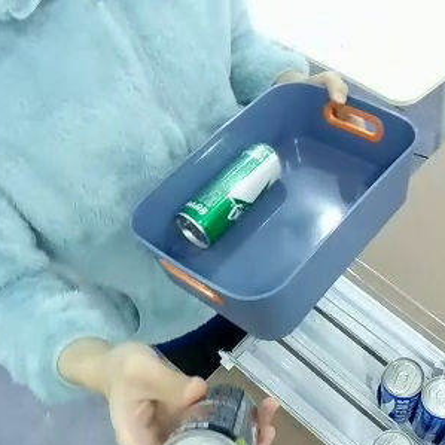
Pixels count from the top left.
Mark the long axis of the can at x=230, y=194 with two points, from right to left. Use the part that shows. x=275, y=152 and x=187, y=237
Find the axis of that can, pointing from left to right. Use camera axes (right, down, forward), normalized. (0.67, -0.67, 0.32)
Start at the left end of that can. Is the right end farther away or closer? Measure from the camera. farther away
